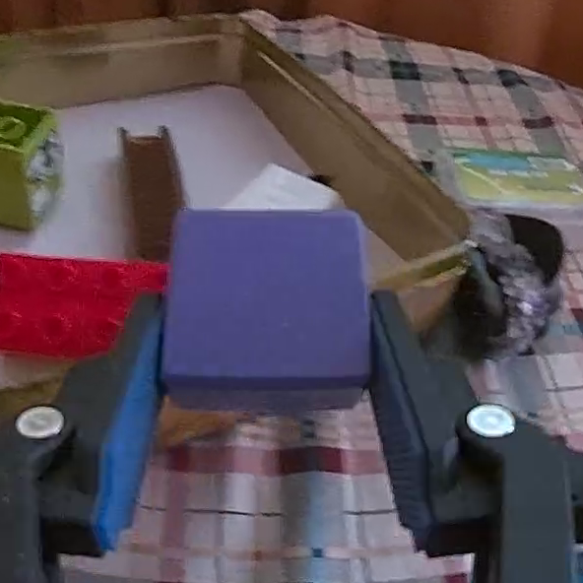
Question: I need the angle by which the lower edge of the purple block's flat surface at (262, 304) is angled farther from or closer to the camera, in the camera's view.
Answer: 27 deg closer

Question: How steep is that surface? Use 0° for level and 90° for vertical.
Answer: 16 deg

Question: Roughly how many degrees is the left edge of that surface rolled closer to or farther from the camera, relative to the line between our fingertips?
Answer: 2 deg farther

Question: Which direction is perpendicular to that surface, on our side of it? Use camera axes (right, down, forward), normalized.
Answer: [0.02, -0.47, -0.88]

